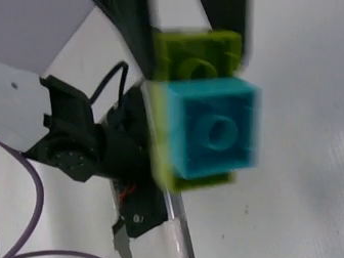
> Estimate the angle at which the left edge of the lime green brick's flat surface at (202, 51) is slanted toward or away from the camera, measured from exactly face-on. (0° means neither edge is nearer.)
20° toward
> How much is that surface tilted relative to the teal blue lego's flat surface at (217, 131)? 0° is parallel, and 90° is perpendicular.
5°
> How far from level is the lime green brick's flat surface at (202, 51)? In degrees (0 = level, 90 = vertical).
72°
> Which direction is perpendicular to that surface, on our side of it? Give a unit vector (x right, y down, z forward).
x=0.28, y=0.24, z=-0.93
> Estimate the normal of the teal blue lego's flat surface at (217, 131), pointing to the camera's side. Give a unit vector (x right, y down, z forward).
x=0.20, y=0.28, z=-0.94
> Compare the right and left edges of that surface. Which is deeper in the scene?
right
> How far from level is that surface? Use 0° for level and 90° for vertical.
69°
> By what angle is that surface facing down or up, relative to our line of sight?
17° down
